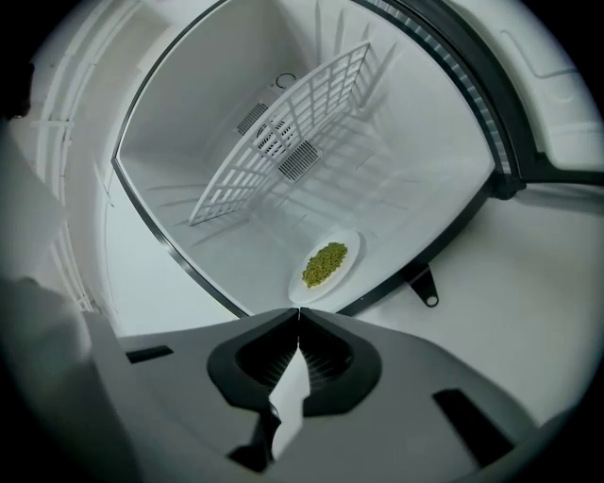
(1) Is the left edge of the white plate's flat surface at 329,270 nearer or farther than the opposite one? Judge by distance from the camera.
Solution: Farther.
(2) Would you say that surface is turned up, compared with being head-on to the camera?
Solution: Yep.
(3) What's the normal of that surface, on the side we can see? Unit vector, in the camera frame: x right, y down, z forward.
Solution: x=-0.69, y=-0.66, z=-0.28
